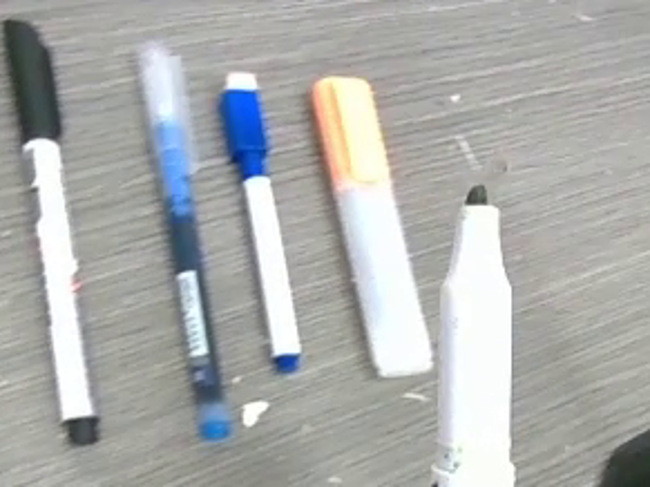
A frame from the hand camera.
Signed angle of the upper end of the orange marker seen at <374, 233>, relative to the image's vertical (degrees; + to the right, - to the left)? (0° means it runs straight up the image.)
-13
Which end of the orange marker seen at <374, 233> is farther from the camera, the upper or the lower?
the upper end
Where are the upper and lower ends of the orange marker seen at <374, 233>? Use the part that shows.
<338, 76> and <406, 376>
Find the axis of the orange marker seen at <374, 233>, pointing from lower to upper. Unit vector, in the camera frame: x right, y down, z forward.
x=-0.20, y=-0.92, z=0.33
